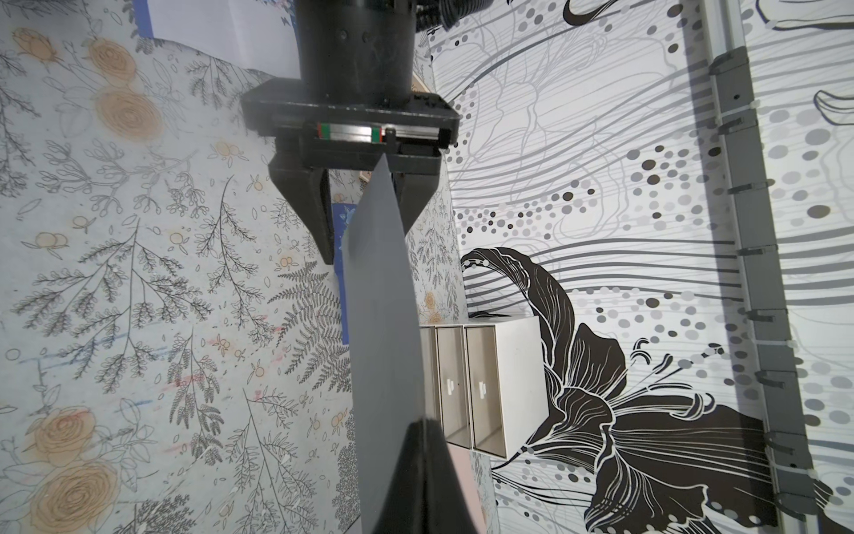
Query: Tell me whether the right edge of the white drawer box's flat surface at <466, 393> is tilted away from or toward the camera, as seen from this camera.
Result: Toward the camera.
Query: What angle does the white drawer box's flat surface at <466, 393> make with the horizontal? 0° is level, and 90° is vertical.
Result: 87°.
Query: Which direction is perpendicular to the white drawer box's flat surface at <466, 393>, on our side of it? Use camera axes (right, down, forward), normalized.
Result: (-0.57, -0.06, -0.82)
